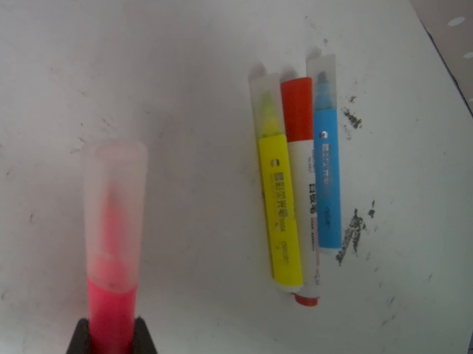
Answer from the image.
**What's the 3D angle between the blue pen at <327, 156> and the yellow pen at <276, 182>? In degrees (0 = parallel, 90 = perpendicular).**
7°

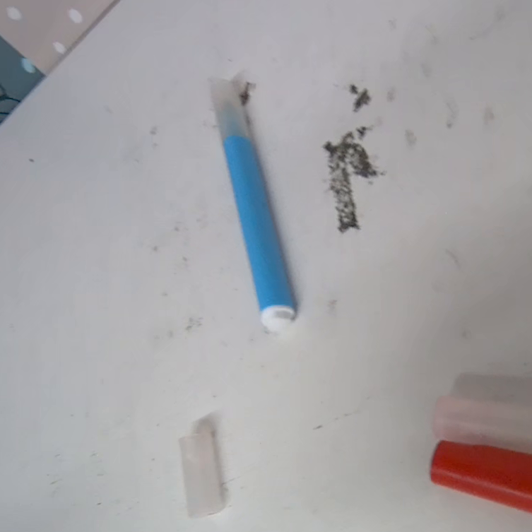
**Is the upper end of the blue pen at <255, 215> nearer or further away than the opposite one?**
further away

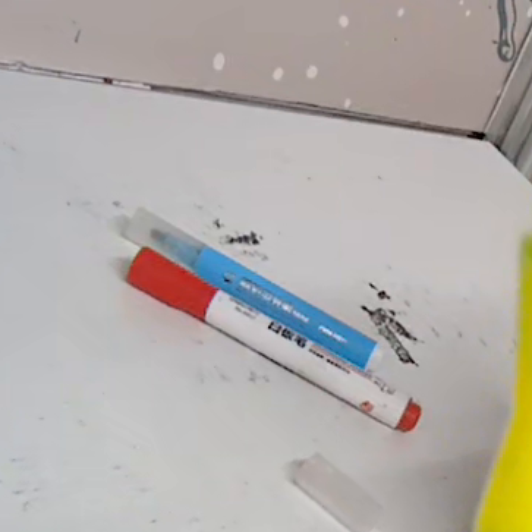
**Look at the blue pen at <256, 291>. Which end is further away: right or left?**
left

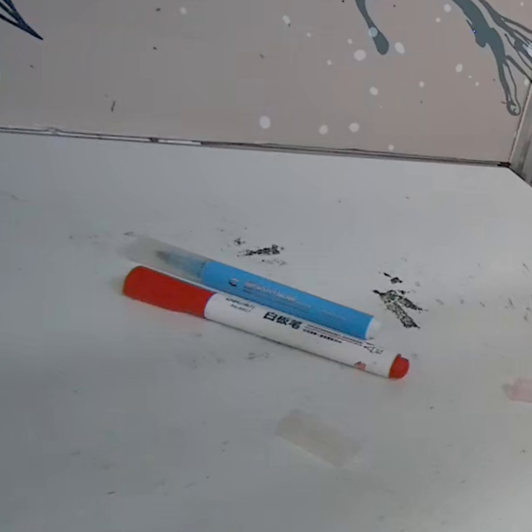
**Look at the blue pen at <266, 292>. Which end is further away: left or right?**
left

